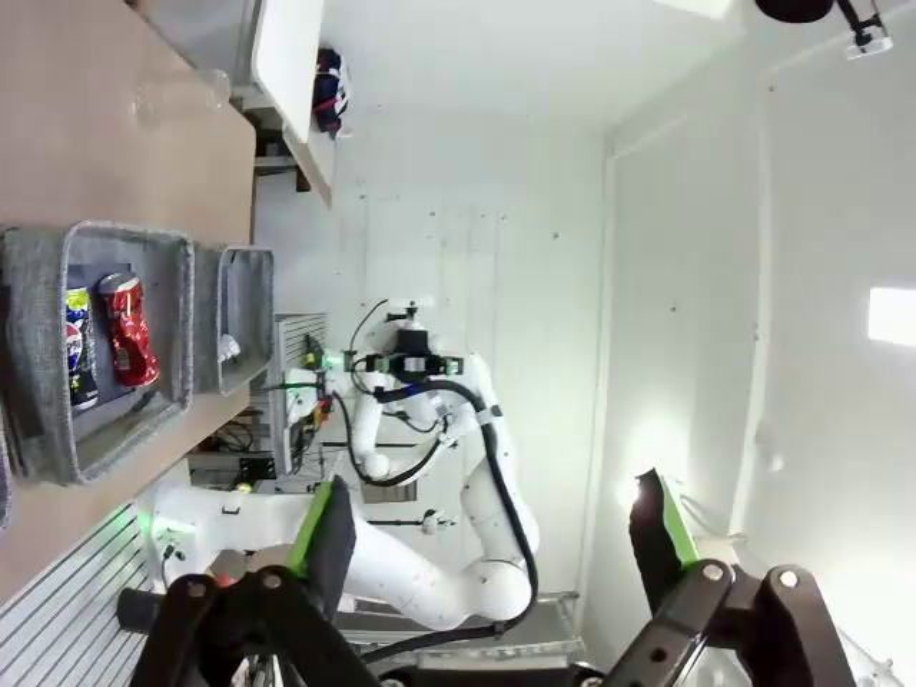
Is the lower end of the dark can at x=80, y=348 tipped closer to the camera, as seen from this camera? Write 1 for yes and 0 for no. 0
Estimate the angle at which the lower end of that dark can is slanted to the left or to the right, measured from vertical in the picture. 4 degrees to the right
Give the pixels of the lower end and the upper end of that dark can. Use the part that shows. x=86, y=408 and x=77, y=288
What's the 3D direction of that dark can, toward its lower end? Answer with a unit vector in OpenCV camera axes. x=-0.09, y=0.97, z=0.21
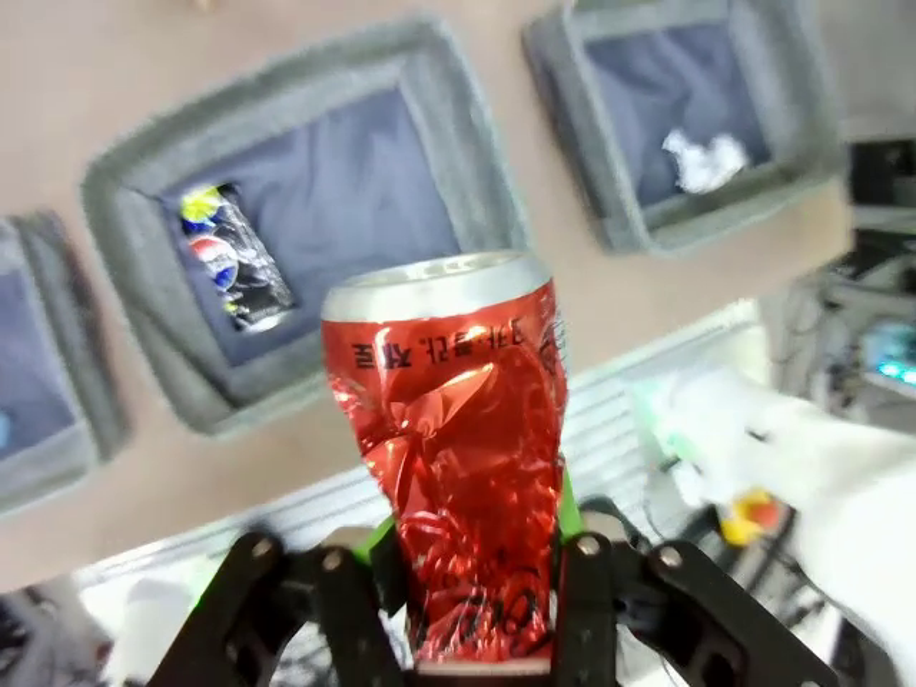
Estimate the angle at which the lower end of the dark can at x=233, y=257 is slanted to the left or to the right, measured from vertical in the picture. 30 degrees to the right
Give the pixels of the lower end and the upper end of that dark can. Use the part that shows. x=274, y=326 and x=193, y=188
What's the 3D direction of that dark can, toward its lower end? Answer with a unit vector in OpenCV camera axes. x=0.45, y=0.83, z=0.34
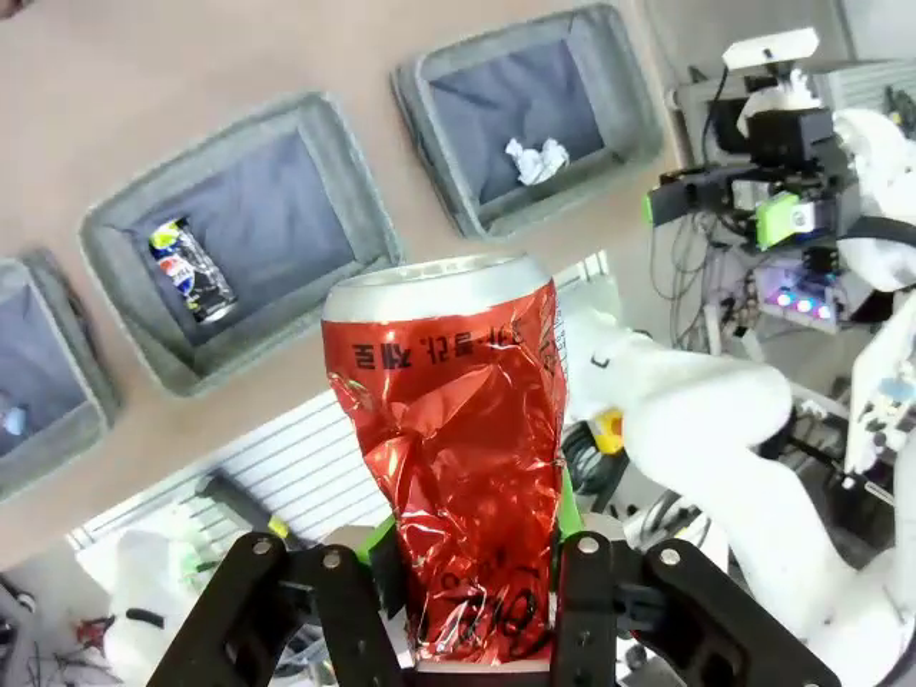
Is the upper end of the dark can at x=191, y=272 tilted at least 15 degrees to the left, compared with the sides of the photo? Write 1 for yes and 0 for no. 1
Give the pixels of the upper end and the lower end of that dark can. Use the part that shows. x=161, y=225 and x=222, y=318
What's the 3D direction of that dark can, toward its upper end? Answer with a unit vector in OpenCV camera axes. x=-0.41, y=-0.78, z=-0.47
